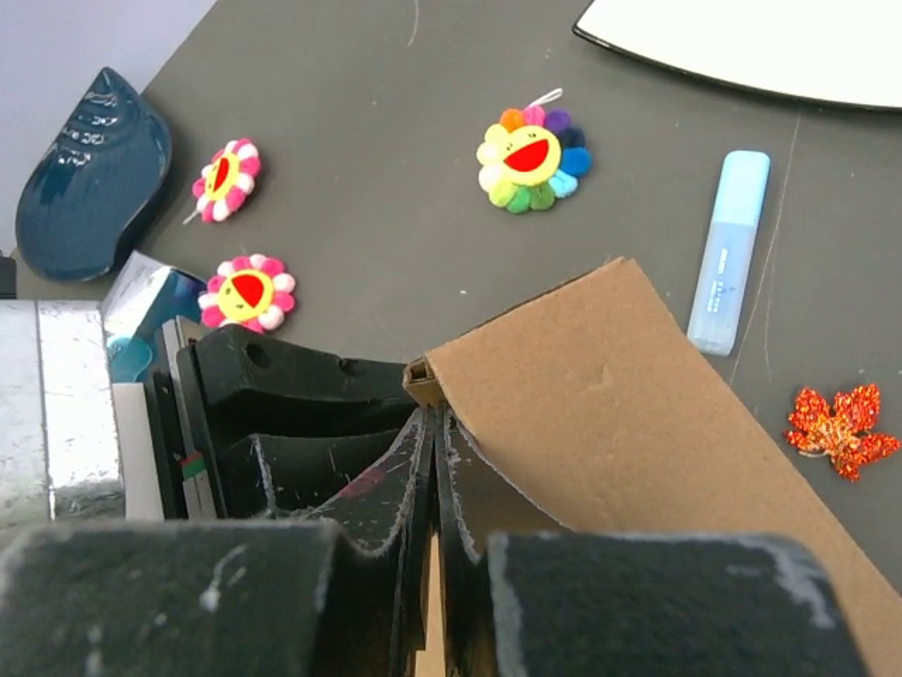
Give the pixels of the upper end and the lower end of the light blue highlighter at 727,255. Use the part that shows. 748,150 and 706,353
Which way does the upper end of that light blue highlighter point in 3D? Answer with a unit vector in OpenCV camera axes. x=0.28, y=-0.94, z=0.17
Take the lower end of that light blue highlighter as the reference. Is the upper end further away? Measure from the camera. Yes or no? yes
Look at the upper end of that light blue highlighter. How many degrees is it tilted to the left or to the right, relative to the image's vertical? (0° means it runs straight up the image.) right by 12 deg
